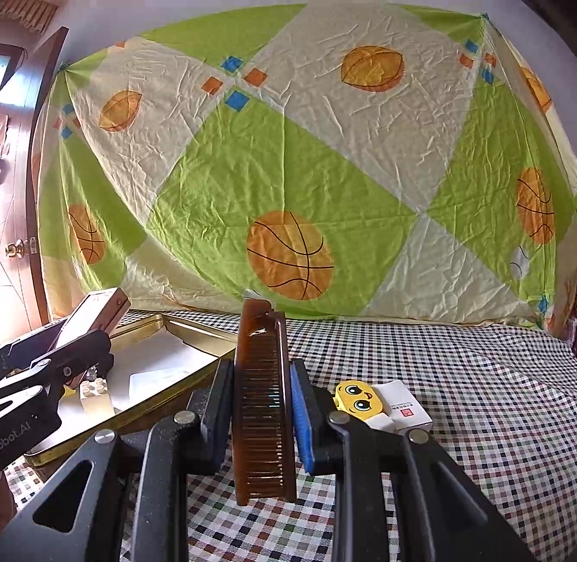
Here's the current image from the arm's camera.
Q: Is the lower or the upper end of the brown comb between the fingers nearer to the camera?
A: Lower.
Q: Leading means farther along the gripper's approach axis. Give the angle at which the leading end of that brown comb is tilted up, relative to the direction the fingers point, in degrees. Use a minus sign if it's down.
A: 36
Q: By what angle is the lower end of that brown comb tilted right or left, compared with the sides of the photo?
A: 0 degrees.
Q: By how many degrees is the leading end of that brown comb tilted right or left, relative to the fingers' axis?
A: 0 degrees.
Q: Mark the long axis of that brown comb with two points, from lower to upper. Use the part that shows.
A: (264, 505) and (263, 298)
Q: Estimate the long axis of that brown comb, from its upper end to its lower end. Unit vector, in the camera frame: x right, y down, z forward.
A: [0.07, 0.73, -0.68]
